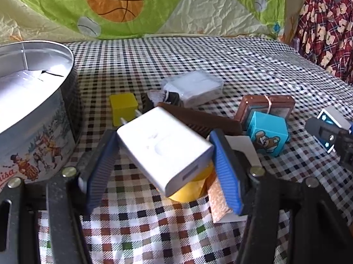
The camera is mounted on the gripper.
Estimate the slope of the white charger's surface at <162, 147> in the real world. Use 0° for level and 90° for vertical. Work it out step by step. Normal (right, down, forward): [-0.03, -0.62, -0.78]
Up: [0.10, -0.74, -0.66]
Result: 13 degrees
